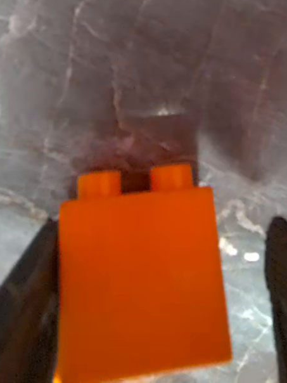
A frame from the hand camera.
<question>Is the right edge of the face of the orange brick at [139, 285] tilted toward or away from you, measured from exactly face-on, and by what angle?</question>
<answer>Away from me by 2°</answer>
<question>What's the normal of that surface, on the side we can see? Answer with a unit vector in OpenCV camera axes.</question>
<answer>x=0.04, y=0.00, z=-1.00</answer>
